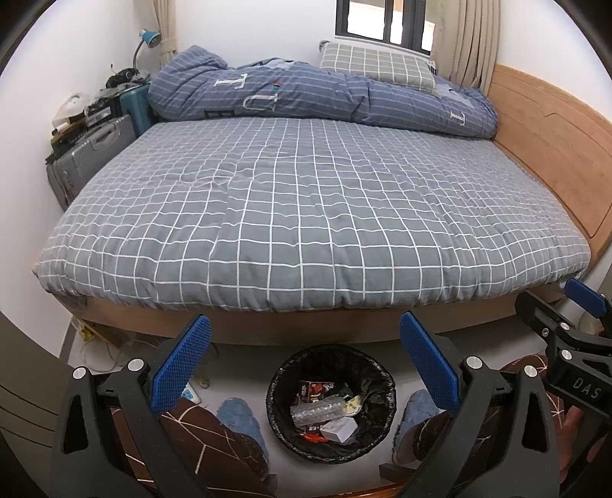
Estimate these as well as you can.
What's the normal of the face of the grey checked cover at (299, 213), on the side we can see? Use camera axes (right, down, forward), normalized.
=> x=0.05, y=-0.70, z=-0.71
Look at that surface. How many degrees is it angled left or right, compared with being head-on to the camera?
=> Right by 3°.
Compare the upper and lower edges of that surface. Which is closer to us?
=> Lower.
